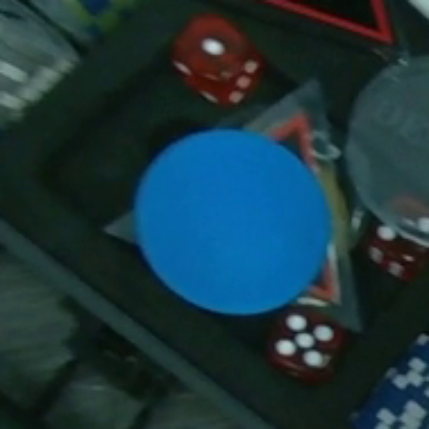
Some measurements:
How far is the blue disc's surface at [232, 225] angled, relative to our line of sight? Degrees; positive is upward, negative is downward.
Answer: 6
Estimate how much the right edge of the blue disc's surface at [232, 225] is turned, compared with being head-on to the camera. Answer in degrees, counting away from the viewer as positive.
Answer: -9
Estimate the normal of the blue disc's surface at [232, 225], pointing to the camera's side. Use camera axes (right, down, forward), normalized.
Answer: [-0.16, -0.12, -0.98]
